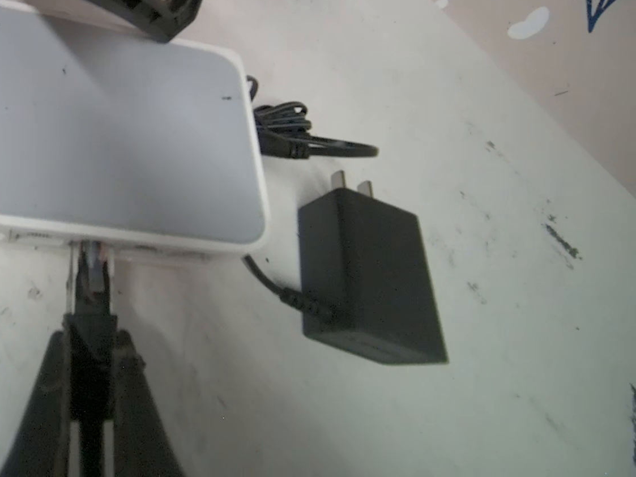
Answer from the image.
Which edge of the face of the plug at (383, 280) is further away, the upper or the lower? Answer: upper
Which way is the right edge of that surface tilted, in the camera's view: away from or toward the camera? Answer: away
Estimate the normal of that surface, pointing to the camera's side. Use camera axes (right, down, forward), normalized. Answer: x=0.65, y=-0.28, z=-0.71
